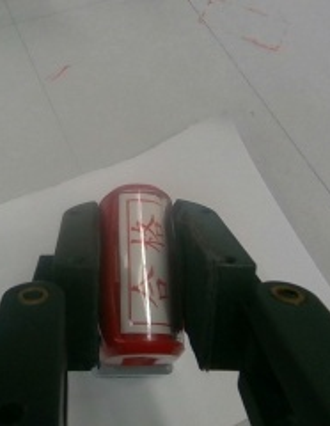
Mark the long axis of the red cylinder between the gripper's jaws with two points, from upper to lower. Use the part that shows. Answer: (131, 186) and (142, 366)
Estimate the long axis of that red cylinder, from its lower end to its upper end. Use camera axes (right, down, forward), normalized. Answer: [-0.09, -0.90, 0.43]
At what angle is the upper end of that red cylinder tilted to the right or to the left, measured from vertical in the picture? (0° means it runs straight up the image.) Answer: left by 3 deg
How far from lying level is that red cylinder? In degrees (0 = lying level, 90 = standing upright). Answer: 0 deg
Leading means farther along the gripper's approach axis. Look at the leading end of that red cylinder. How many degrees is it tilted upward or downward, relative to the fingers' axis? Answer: up by 46 deg
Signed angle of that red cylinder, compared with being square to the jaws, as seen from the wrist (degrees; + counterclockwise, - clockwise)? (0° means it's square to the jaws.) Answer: 2
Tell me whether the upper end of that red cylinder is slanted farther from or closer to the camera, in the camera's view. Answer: farther
